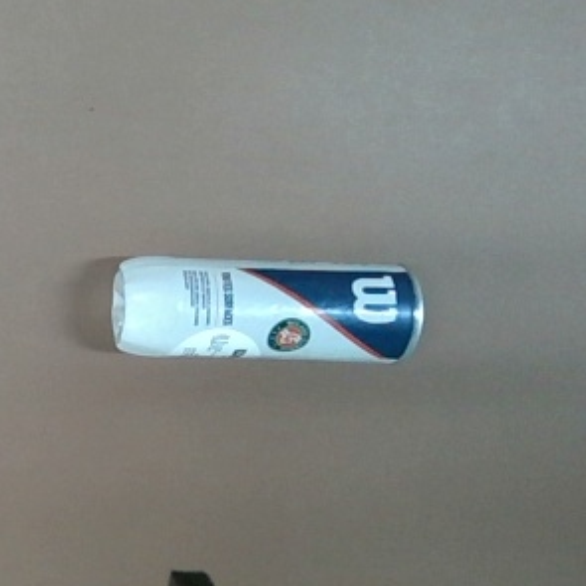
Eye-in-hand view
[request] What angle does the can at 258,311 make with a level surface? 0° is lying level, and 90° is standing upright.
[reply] 1°
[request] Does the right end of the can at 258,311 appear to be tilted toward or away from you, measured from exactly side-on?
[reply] Away from me
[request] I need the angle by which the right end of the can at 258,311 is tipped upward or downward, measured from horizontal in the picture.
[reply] Downward by 1°
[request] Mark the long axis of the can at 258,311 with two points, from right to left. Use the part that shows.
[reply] 422,314 and 112,309
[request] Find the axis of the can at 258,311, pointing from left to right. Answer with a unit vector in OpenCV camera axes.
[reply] x=0.94, y=0.02, z=0.35
